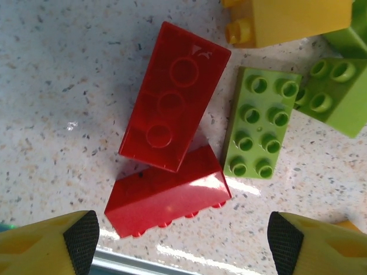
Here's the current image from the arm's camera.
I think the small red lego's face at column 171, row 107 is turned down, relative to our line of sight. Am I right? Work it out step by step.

Normal (right, down, forward): x=0.10, y=0.37, z=-0.92
Result: Yes.

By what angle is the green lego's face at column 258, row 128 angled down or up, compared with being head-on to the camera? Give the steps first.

Normal (right, down, forward): x=0.05, y=0.34, z=-0.94
Result: 19 degrees down.

